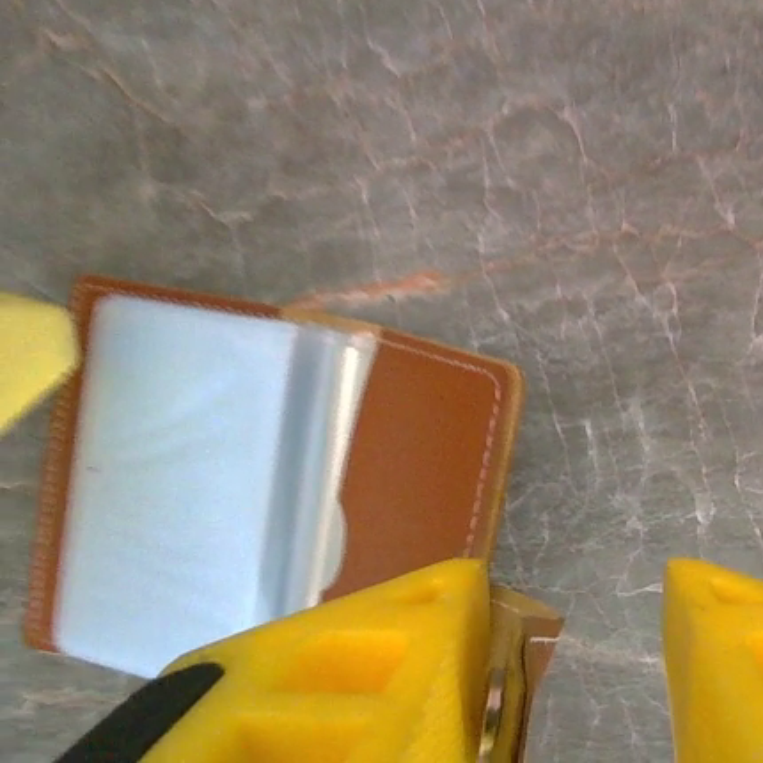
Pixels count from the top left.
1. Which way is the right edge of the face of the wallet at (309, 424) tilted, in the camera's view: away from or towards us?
towards us
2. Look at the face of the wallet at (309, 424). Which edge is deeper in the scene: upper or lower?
the lower edge
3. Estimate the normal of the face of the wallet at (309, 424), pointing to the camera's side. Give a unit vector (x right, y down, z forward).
x=-0.36, y=0.08, z=-0.93
